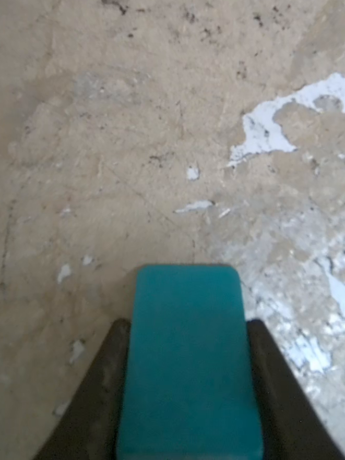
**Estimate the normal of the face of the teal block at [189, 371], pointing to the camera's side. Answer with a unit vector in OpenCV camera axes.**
x=0.05, y=-0.60, z=-0.80

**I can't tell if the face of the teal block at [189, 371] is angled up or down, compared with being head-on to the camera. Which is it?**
Up.

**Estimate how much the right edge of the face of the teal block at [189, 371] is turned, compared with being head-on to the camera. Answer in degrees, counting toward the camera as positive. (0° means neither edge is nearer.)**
-5

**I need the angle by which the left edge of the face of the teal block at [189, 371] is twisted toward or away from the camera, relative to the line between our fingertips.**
4 degrees toward.

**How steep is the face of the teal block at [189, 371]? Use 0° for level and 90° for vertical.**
40 degrees.

